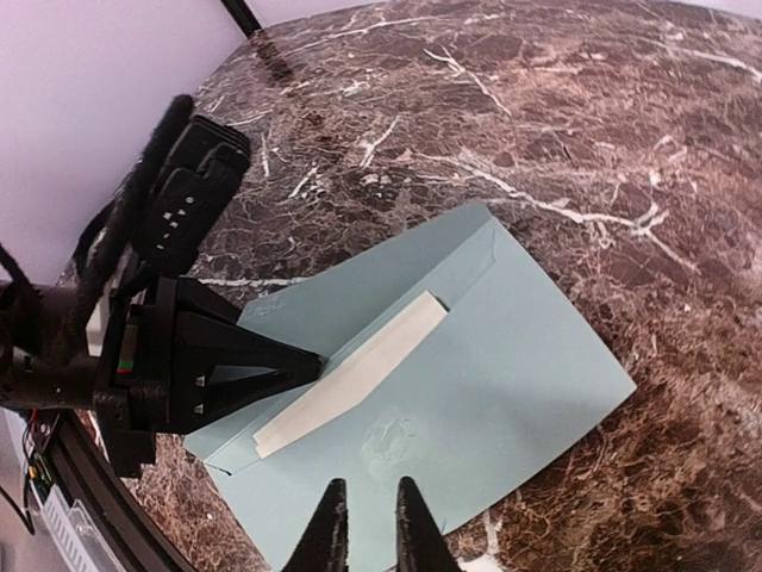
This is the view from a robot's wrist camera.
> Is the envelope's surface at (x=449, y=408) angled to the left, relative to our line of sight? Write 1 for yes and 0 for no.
1
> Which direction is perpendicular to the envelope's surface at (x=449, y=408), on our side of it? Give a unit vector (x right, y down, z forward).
(-0.31, -0.18, -0.93)
